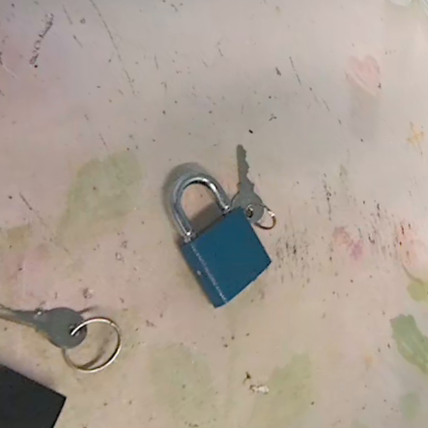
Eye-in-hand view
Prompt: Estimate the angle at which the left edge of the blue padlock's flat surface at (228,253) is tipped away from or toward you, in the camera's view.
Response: toward by 30 degrees

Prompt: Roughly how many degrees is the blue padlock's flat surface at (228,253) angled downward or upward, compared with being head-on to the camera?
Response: up by 12 degrees

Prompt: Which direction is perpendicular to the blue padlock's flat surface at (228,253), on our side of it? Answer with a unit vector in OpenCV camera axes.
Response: x=0.48, y=-0.21, z=-0.85

